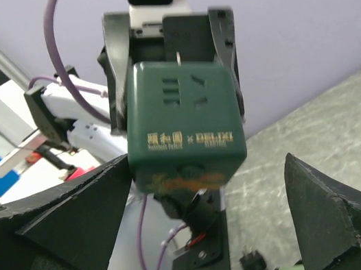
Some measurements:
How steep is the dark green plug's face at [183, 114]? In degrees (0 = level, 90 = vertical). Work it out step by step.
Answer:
Normal (right, down, forward): (0.07, -0.42, -0.90)
Up: (-0.61, -0.73, -0.31)
Result: 57°
